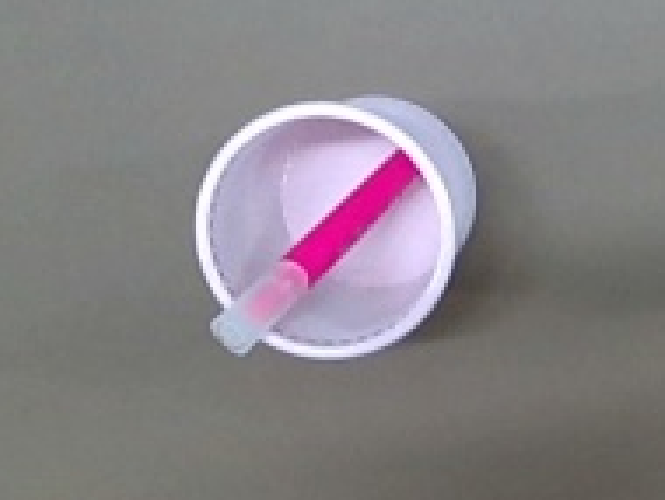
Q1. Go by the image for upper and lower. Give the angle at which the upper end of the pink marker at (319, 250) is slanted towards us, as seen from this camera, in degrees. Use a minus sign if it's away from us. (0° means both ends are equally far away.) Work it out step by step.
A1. Ends: upper (410, 158); lower (225, 346)
Axis, lower to upper (right, down, forward): [0.63, -0.65, 0.42]
Result: -25

